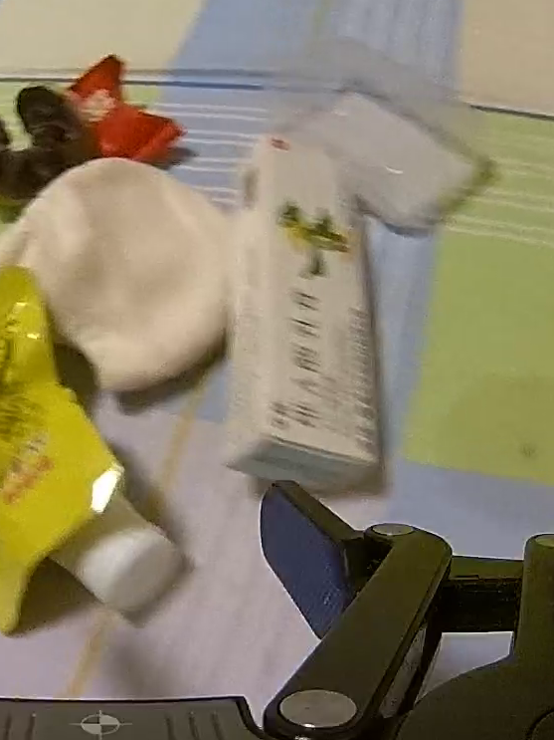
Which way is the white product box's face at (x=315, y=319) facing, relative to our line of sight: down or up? Up
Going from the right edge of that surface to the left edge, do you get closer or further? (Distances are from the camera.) Closer
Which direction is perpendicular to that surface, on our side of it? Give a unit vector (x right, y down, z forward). [0.47, -0.44, -0.76]
